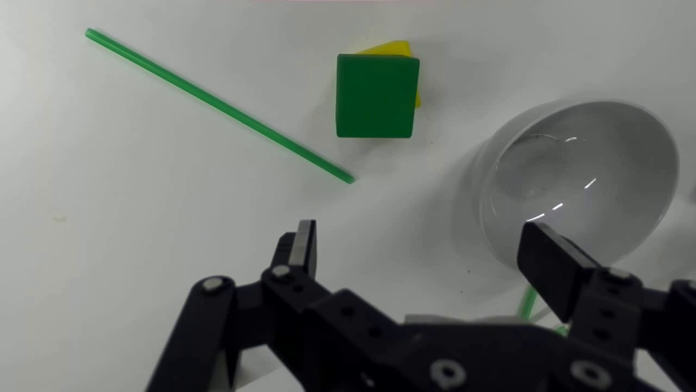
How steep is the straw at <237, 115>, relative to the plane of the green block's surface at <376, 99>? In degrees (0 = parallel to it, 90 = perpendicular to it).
7°

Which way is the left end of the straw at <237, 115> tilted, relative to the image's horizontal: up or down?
Up

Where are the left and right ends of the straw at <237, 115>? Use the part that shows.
<86, 29> and <354, 181>

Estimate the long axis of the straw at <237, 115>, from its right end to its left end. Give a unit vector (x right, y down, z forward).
(-0.85, -0.47, -0.25)

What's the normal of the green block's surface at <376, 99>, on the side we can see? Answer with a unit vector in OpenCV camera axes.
(-0.08, 0.40, -0.91)

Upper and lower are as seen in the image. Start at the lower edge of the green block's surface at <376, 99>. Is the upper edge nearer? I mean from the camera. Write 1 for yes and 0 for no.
1

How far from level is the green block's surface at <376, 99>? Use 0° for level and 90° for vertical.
8°

